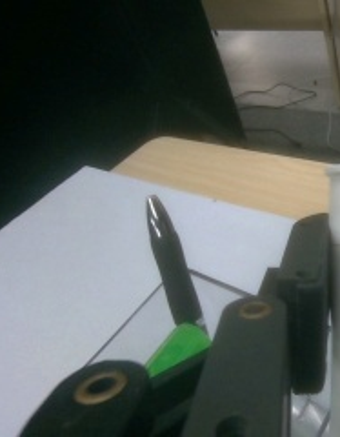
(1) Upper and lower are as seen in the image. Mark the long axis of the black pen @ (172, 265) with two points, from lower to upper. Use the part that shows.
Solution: (193, 334) and (150, 196)
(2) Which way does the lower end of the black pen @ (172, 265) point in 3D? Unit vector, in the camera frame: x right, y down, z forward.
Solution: (0.26, 0.94, 0.20)
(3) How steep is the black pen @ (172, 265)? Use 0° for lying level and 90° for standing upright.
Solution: 63 degrees
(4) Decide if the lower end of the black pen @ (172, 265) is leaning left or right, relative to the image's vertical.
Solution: right
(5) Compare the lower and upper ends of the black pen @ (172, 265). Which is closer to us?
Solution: the upper end
